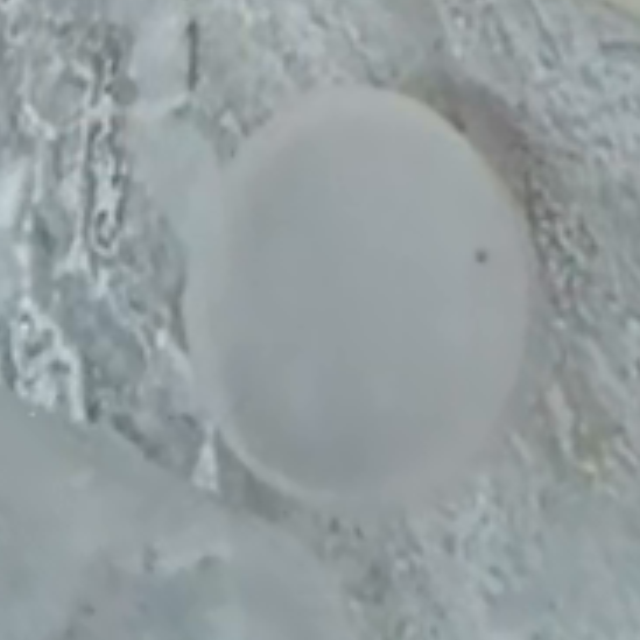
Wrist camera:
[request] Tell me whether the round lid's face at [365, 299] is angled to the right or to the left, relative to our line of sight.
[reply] To the left
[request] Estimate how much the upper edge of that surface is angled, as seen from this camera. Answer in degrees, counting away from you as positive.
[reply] 7
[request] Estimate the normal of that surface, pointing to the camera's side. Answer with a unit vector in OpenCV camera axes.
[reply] x=-0.33, y=-0.11, z=-0.94
